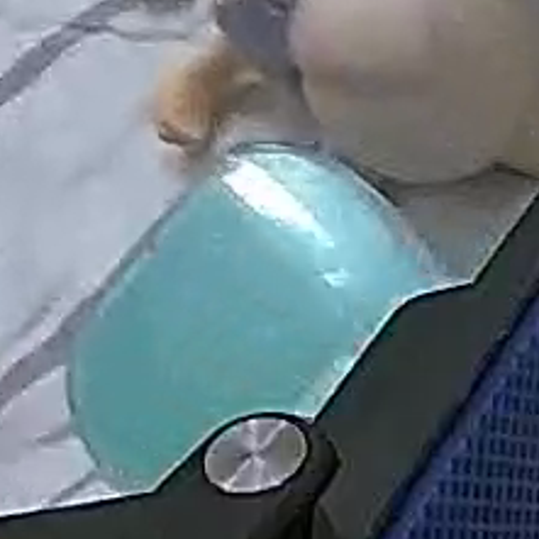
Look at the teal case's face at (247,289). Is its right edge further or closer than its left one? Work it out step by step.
Normal (right, down, forward): (-0.60, -0.35, -0.72)
Result: Closer.
